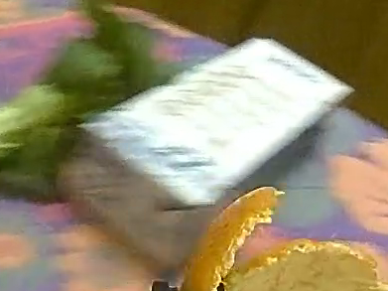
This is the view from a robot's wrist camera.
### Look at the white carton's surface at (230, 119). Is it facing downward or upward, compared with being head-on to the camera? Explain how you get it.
Normal (right, down, forward): x=0.28, y=-0.75, z=-0.59
Result: upward

